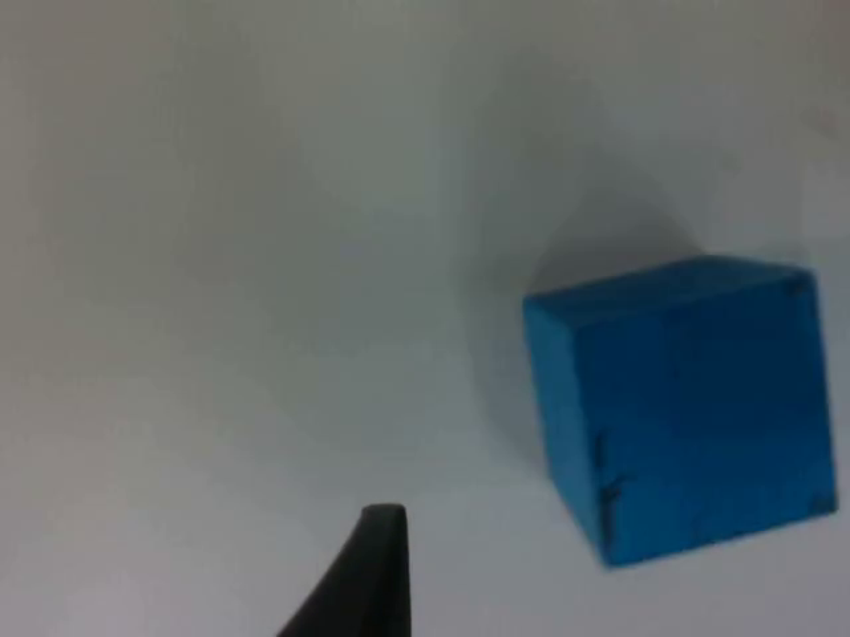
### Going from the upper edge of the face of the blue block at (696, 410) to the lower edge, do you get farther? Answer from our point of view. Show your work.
Normal (right, down, forward): [0.04, 0.10, -0.99]
Result: yes

